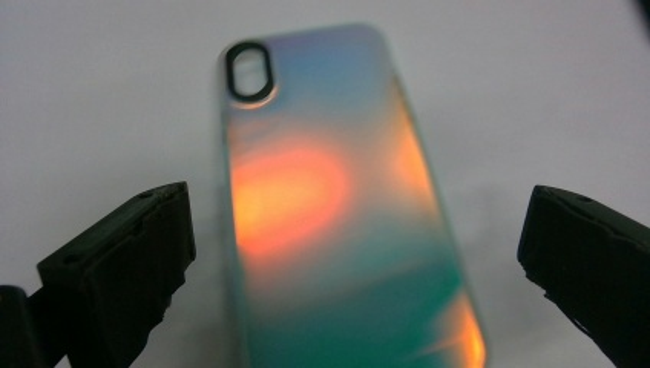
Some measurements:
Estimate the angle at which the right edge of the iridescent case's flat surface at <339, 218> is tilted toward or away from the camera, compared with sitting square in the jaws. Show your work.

Normal (right, down, forward): x=0.03, y=-0.36, z=-0.93
Line between the fingertips: x=1.00, y=0.00, z=0.00
Result: 2° away.

